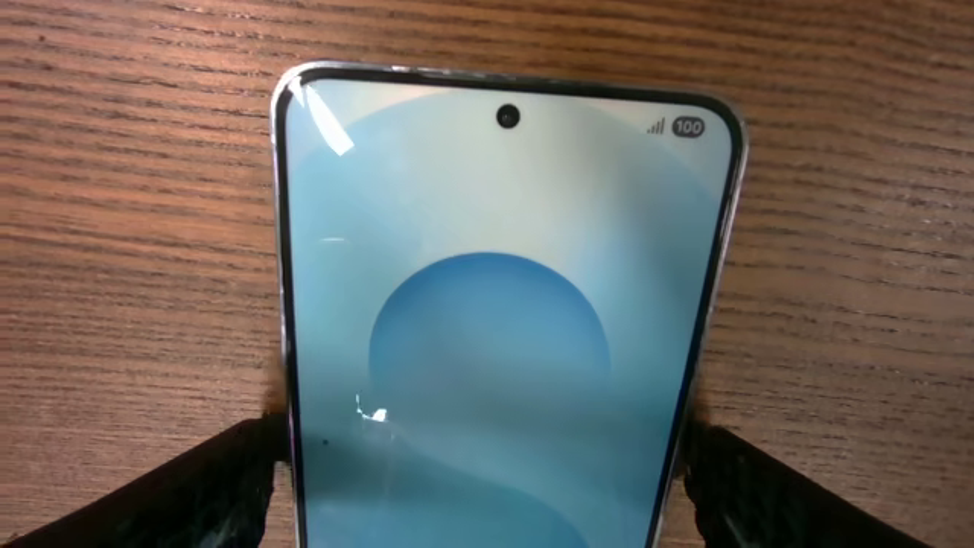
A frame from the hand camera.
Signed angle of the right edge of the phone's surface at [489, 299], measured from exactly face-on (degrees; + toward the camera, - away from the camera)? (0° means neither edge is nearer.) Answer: 0
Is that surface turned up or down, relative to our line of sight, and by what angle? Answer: 21 degrees down.
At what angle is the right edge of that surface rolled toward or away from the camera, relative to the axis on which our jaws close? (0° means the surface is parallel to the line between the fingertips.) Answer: 0 degrees.
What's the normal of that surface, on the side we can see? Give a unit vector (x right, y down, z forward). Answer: [0.00, 0.30, -0.95]
